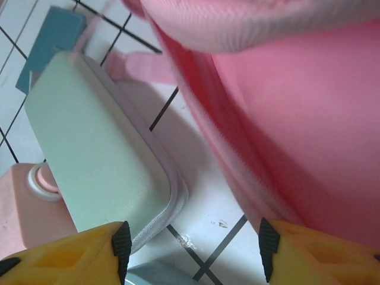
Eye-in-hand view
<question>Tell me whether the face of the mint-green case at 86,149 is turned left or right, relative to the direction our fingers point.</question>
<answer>Left</answer>
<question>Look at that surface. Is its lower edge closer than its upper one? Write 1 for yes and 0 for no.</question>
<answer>1</answer>
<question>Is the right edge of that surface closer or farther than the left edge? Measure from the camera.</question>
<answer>Closer</answer>
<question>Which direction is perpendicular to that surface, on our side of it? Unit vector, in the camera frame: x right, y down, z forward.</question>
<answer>[-0.46, -0.18, -0.87]</answer>
